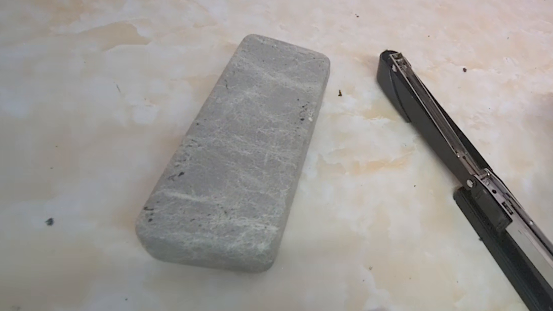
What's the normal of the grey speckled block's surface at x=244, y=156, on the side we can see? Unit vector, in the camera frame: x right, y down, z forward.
x=-0.01, y=-0.57, z=-0.82
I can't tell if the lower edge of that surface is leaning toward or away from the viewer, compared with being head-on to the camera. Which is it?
Toward
